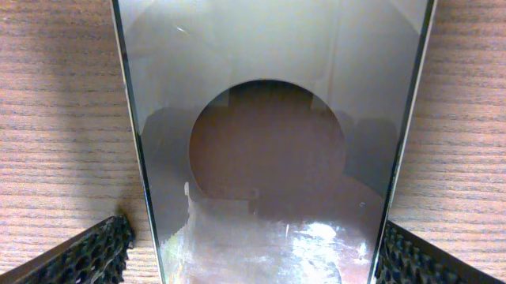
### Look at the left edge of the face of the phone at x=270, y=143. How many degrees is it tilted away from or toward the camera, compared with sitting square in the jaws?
1 degree away from the camera.

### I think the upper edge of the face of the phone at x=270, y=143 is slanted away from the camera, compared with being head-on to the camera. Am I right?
No.

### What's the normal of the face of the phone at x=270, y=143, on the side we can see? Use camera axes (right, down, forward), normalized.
[-0.02, 0.34, -0.94]

